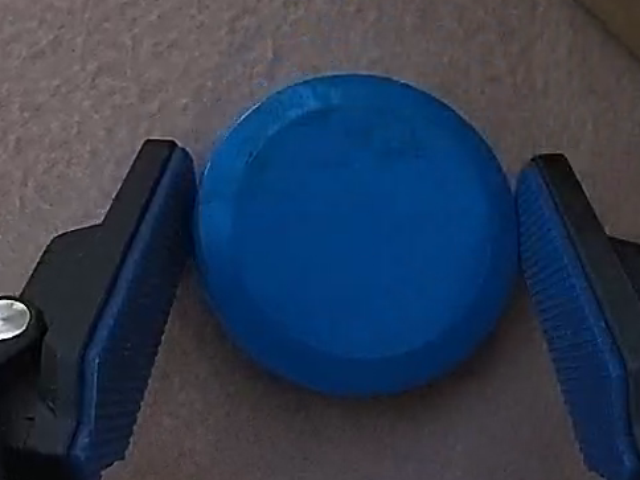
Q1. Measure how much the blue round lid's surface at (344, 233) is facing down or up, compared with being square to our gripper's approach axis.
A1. up by 36 degrees

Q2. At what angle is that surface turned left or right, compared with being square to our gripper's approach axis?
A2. right by 7 degrees

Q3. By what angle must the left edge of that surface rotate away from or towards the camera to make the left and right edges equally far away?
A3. turn it away from the camera by 5 degrees

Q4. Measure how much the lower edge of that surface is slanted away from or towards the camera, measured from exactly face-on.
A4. towards by 1 degree

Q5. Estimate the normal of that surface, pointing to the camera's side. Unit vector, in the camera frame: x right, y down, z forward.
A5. x=0.07, y=-0.01, z=-1.00

